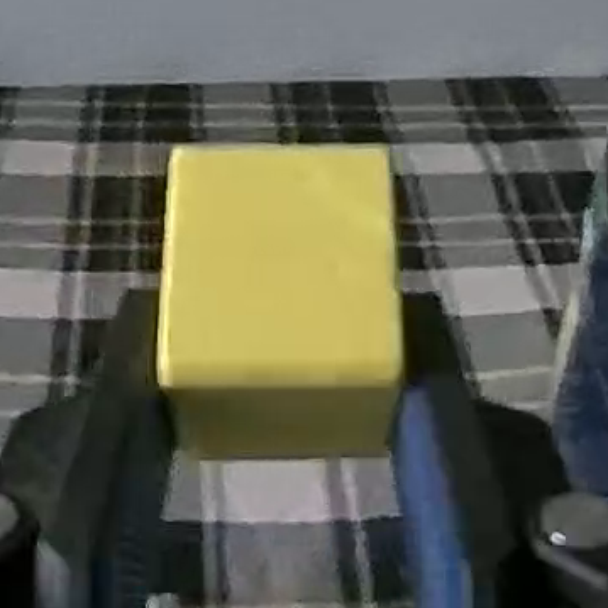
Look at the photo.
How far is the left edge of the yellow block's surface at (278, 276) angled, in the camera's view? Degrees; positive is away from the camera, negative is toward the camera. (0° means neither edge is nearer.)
1
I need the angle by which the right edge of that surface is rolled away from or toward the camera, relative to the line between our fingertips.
Toward the camera by 2 degrees
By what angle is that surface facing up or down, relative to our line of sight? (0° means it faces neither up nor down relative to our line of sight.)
Up by 25 degrees
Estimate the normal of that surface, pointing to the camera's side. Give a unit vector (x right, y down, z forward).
x=0.00, y=-0.39, z=-0.92
